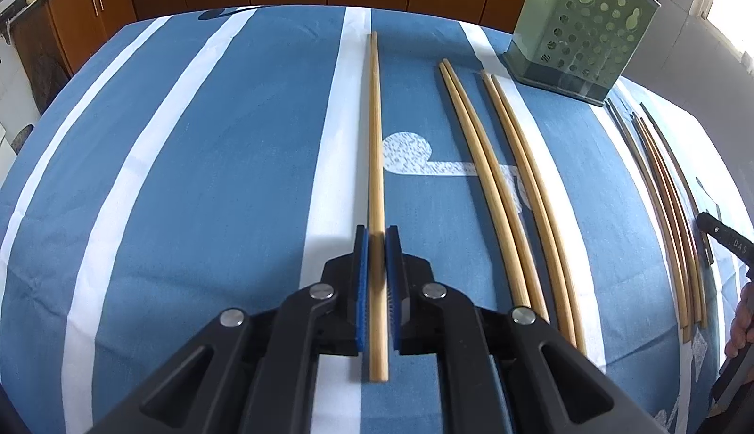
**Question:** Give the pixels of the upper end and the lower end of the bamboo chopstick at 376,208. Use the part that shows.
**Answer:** 373,32 and 379,382

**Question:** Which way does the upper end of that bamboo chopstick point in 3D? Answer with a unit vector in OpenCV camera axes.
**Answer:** x=-0.01, y=-0.87, z=0.49

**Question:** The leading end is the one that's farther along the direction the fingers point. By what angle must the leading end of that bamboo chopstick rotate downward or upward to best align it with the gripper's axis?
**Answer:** Turn it downward by 35 deg

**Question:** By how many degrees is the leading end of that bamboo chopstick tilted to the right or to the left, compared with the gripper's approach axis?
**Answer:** To the left by 1 deg

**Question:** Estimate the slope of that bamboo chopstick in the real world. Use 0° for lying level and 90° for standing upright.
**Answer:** 1 deg

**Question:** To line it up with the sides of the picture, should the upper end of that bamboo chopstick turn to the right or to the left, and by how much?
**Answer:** Turn it to the right by 1 deg

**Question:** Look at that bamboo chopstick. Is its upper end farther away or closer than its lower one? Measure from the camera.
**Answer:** Farther away

